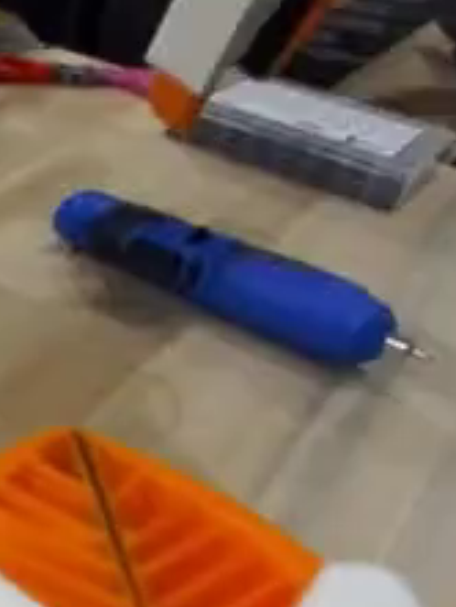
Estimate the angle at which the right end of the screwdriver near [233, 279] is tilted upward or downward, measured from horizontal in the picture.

Down by 23°.

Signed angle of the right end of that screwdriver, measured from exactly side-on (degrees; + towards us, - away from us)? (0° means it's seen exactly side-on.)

19

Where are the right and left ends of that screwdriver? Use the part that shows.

[428, 361] and [58, 205]

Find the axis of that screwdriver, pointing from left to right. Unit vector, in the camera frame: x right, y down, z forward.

x=0.85, y=0.41, z=-0.32

